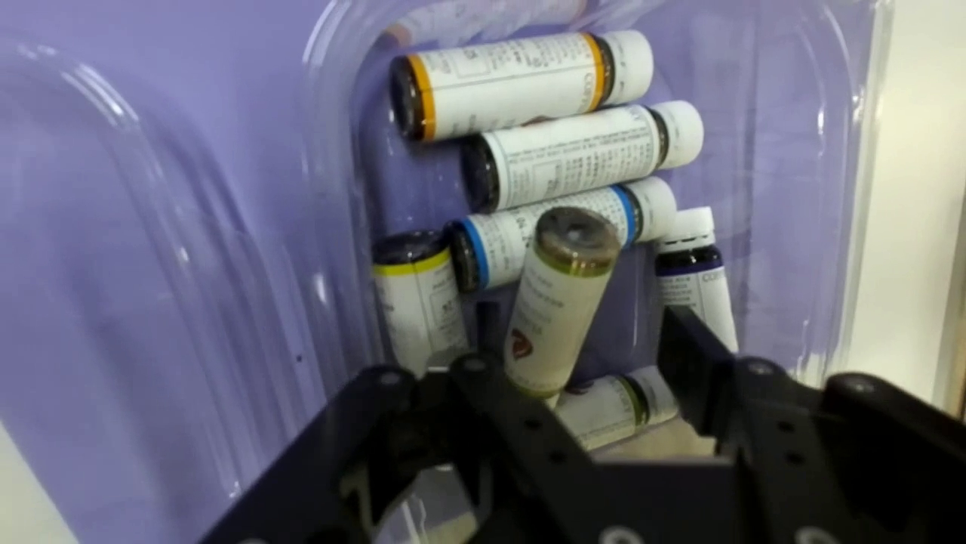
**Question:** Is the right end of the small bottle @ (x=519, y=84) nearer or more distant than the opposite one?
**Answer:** more distant

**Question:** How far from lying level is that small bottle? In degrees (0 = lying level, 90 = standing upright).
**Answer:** 0°

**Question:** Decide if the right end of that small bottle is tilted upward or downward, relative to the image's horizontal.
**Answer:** upward

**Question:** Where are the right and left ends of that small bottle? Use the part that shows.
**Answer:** (x=652, y=63) and (x=391, y=104)

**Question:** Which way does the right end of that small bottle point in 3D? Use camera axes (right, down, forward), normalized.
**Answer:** [0.92, -0.24, 0.30]

